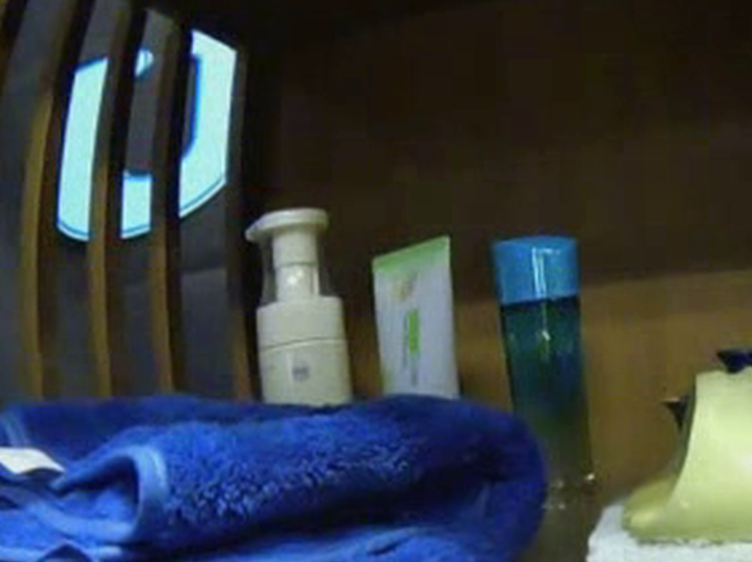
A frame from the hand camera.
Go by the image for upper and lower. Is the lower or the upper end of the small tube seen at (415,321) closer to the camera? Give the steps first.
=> Ends: upper (411,242); lower (421,400)
Axis, lower to upper (right, down, forward): (-0.06, -0.94, 0.33)
Result: the lower end
